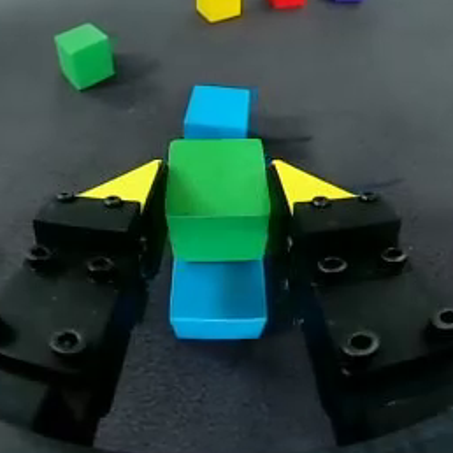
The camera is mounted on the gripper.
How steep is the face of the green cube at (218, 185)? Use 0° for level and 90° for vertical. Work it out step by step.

Normal (right, down, forward): x=-0.01, y=-0.52, z=-0.86
Up: x=-0.01, y=-0.51, z=-0.86
Result: 0 degrees.

